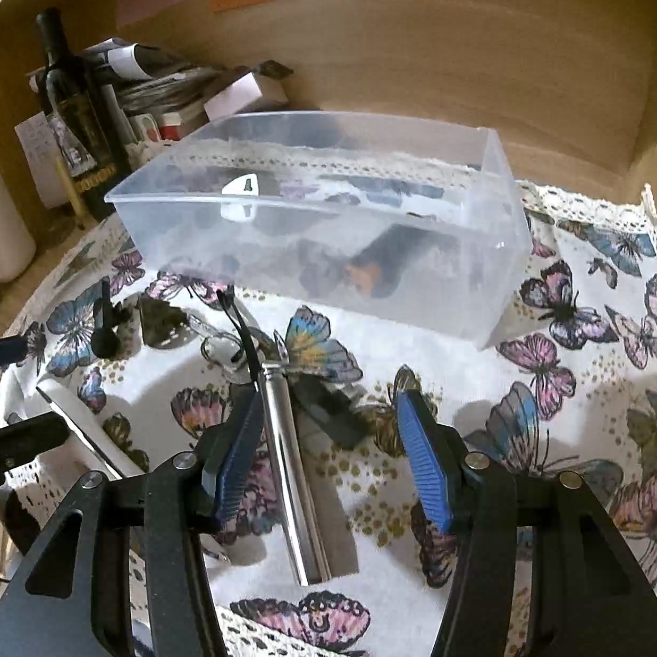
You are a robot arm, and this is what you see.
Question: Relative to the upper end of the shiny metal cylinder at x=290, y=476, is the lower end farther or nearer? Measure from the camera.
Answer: nearer

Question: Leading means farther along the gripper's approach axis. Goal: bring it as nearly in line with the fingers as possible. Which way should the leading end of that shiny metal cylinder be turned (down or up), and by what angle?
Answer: turn it down by 37 degrees

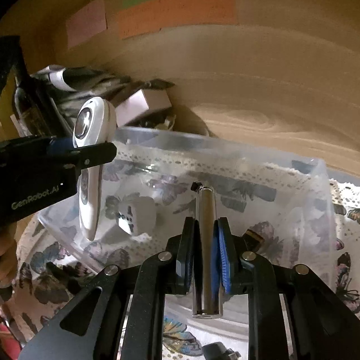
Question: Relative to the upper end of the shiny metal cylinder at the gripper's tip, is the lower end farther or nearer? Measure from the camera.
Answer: nearer

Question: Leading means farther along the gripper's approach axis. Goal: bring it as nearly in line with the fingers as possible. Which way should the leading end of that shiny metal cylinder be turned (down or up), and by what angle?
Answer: turn it down by 37 degrees

